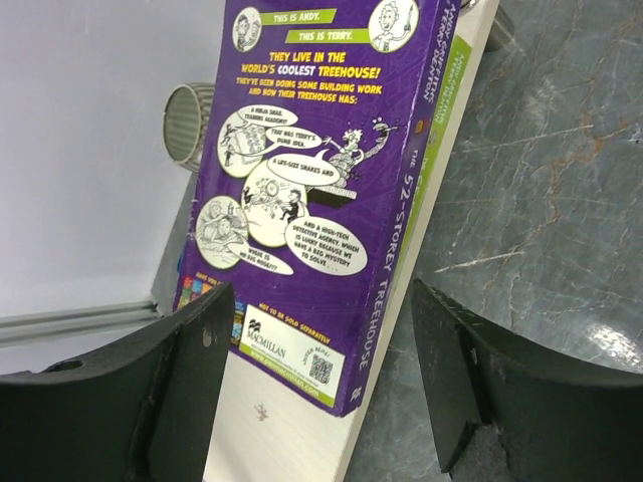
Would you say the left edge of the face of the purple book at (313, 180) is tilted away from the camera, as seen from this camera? Yes.
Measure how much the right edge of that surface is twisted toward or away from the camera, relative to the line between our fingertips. Toward the camera by 34 degrees.
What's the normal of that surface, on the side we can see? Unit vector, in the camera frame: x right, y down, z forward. x=-0.57, y=0.03, z=-0.82
